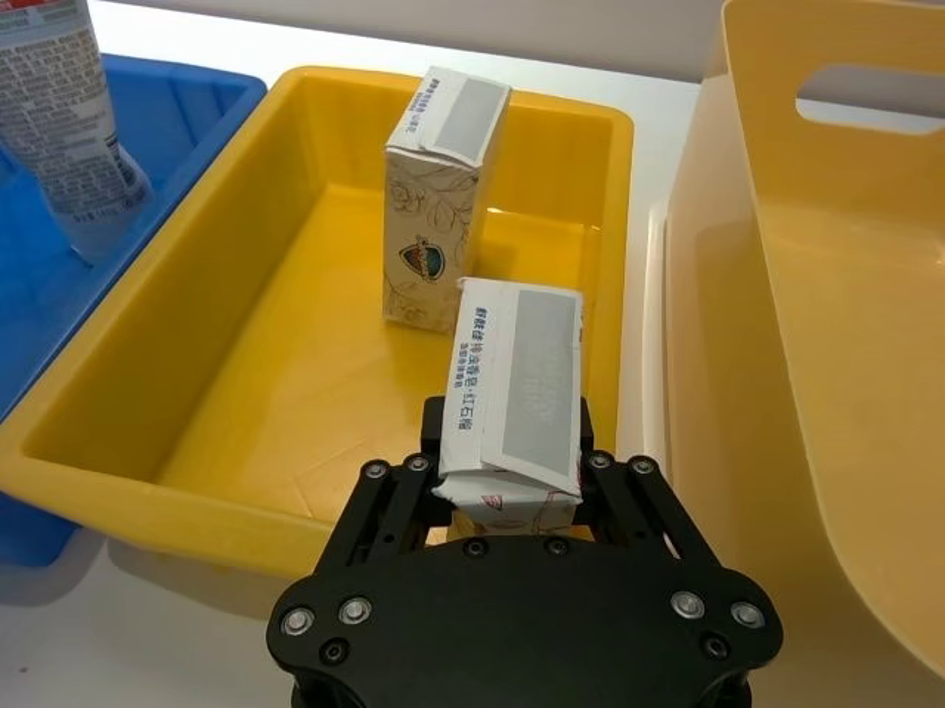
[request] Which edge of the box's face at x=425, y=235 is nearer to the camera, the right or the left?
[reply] right
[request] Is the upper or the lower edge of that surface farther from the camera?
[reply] lower
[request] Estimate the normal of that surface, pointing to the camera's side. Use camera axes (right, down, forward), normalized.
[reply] (-0.30, 0.74, -0.61)
